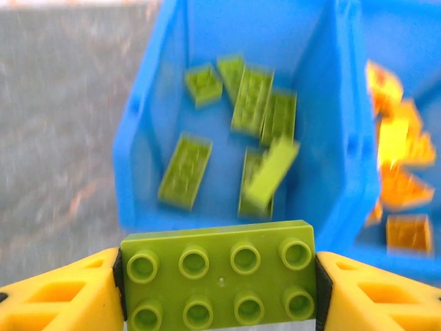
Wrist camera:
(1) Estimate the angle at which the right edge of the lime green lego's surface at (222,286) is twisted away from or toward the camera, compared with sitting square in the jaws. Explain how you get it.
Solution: Normal (right, down, forward): [0.05, -0.04, -1.00]
Line between the fingertips: [1.00, -0.02, -0.01]
Result: 4° away from the camera
